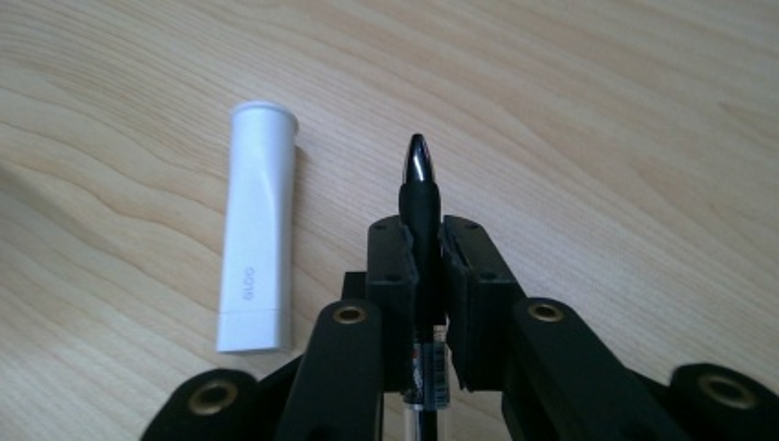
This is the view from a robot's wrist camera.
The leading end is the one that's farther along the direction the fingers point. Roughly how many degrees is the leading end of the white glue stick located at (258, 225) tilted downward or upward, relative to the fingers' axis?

51 degrees upward.

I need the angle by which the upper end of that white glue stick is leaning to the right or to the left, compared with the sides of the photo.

3 degrees to the right.

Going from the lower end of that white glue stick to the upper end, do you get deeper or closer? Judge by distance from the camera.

Deeper.

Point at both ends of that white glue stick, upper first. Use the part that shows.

(265, 101) and (253, 351)

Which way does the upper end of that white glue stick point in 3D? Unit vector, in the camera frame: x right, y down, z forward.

[-0.07, -0.93, 0.36]

